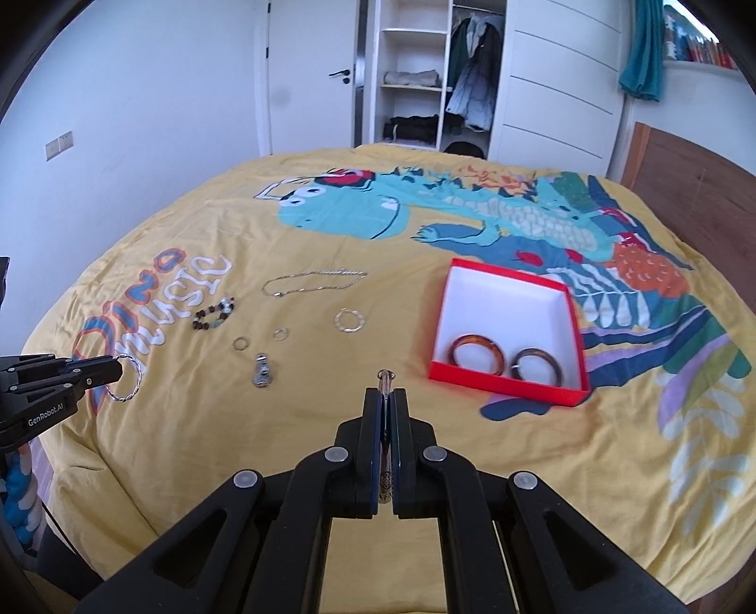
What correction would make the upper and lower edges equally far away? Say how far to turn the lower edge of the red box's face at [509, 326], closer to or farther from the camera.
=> Turn it farther from the camera by 45°.
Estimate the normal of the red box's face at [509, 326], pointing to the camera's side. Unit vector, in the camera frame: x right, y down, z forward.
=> x=-0.01, y=-0.72, z=-0.69
